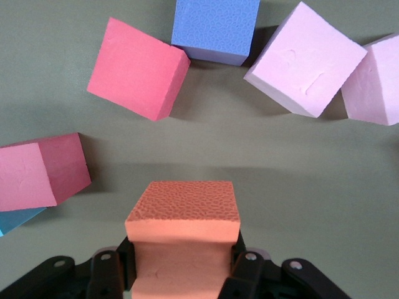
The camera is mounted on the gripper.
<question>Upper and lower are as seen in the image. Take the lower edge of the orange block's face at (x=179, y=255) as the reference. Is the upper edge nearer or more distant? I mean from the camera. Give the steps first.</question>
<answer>Normal (right, down, forward): (-0.03, 0.24, -0.97)
Result: nearer</answer>
